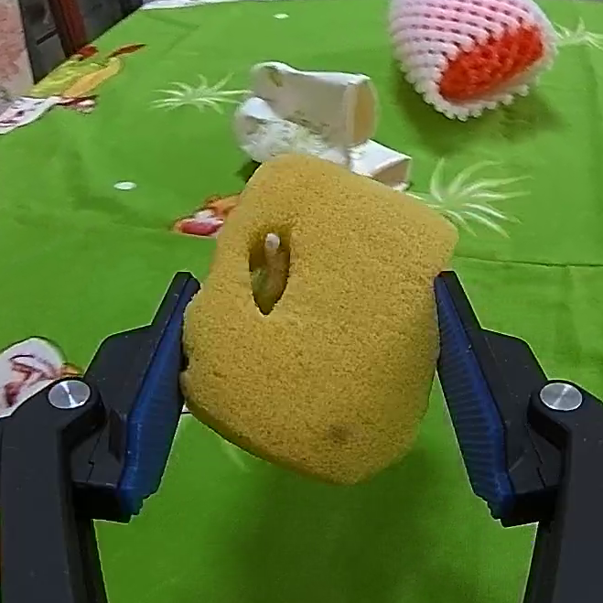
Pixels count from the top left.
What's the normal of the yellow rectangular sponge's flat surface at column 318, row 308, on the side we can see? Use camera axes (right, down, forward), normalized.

[0.08, -0.27, -0.96]

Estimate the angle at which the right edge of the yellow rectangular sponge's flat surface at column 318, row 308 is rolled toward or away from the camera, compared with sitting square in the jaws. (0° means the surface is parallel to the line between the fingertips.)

away by 5 deg

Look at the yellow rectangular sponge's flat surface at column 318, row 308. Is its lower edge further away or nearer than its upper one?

nearer

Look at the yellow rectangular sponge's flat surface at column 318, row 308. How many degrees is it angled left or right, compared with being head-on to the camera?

right by 6 deg

